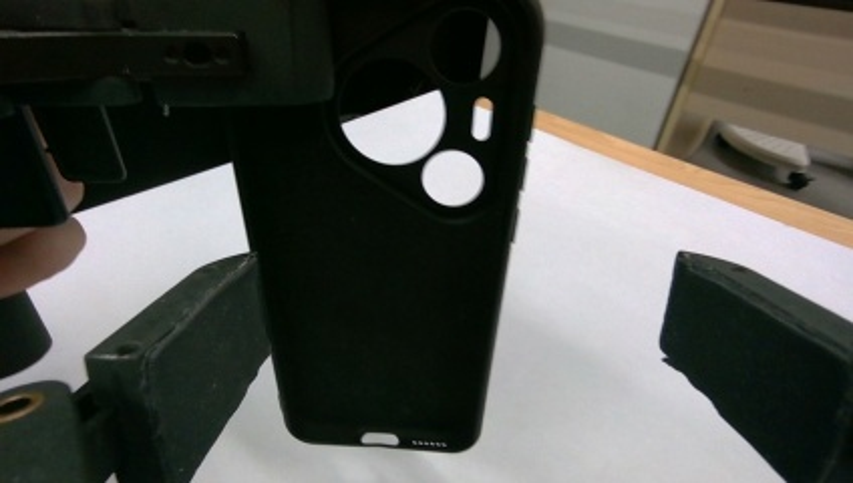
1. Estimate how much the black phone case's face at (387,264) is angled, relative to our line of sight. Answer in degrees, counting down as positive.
29
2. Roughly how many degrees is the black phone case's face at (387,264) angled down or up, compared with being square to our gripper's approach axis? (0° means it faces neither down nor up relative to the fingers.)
9 degrees down
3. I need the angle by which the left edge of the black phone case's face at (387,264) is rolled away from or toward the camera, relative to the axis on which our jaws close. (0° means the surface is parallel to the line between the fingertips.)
4 degrees away
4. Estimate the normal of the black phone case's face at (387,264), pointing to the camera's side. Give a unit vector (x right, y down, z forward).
(-0.06, 0.43, -0.90)
